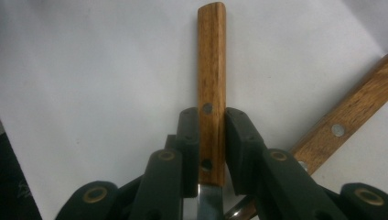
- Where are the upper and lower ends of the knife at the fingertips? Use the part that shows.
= 211,2 and 211,219
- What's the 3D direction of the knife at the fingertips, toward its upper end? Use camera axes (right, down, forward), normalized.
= x=0.01, y=-0.99, z=0.11
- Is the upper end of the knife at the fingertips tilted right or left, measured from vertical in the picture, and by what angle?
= 0°
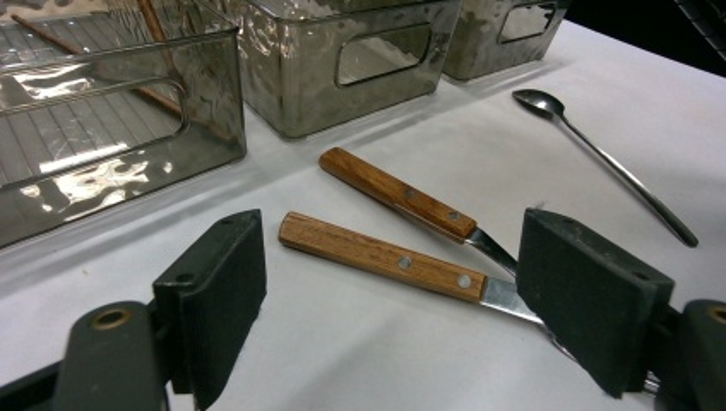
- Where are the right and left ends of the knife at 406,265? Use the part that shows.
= 545,311 and 281,224
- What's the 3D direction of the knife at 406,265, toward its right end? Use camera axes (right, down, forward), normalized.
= x=0.95, y=0.29, z=-0.13
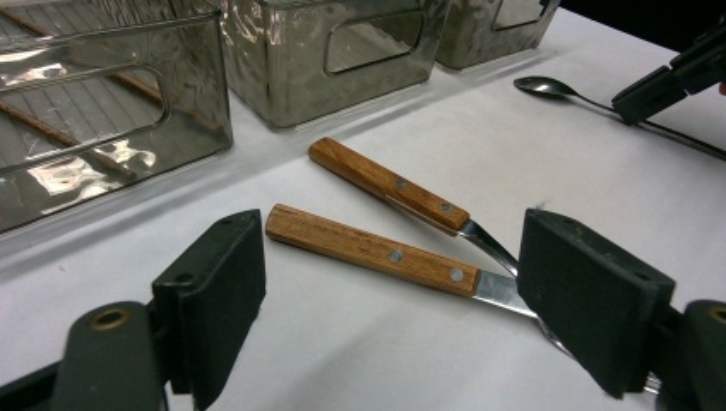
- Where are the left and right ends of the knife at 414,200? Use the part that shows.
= 311,143 and 524,261
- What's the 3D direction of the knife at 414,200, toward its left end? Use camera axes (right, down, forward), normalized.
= x=-0.78, y=-0.47, z=0.40
